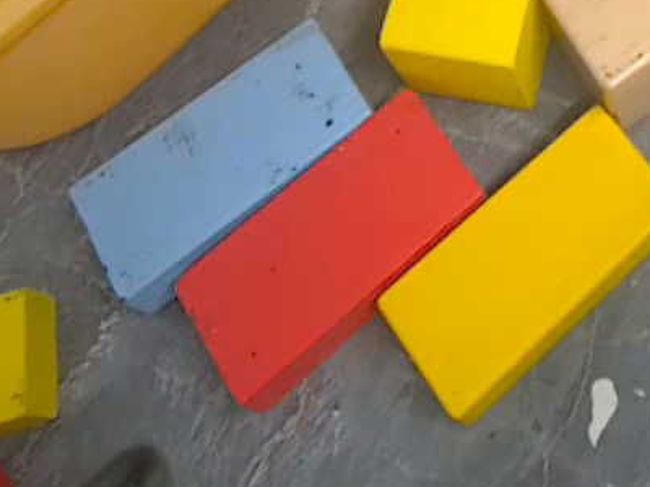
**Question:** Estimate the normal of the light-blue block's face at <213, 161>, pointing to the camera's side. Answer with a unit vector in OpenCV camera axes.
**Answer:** (-0.30, -0.21, -0.93)

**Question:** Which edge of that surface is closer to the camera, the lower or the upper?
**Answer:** the lower edge

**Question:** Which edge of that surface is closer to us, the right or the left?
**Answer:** the right edge

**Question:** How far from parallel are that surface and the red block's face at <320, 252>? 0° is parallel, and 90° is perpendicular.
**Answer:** 1 deg

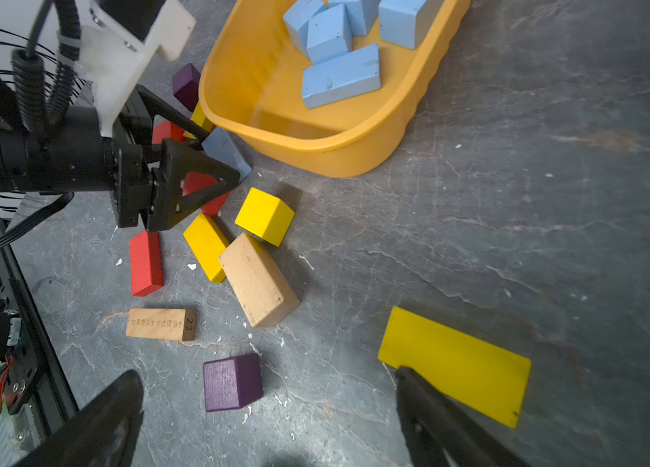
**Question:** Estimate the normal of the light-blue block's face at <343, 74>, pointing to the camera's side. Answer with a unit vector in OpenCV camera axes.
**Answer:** (-0.31, -0.28, -0.91)

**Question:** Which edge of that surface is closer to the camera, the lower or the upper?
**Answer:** the lower edge

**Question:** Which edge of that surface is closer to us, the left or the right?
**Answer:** the right edge

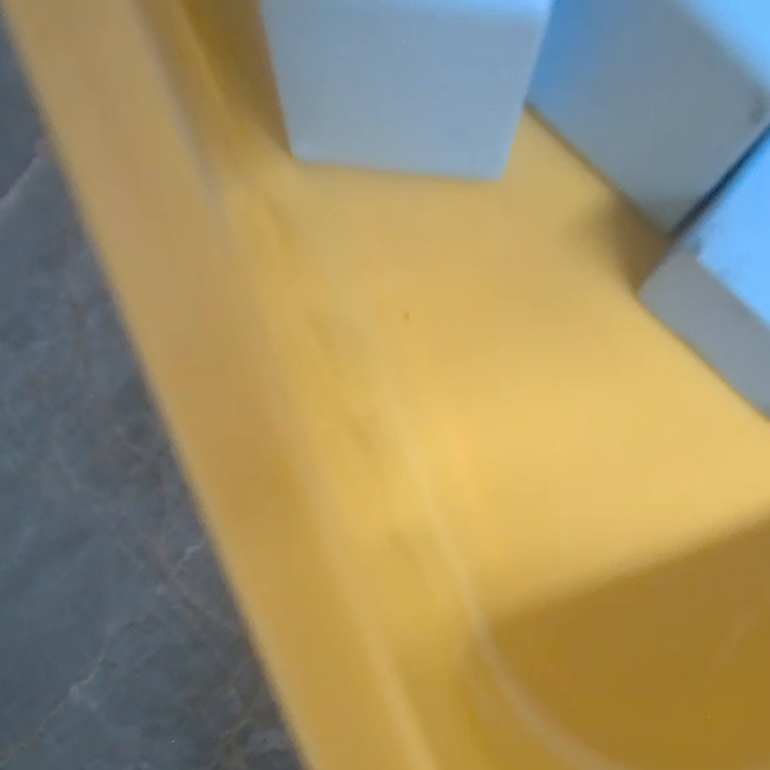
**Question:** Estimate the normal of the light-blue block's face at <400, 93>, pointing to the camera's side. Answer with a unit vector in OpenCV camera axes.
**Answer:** (-0.08, 0.96, -0.25)

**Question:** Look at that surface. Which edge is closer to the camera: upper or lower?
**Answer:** the upper edge

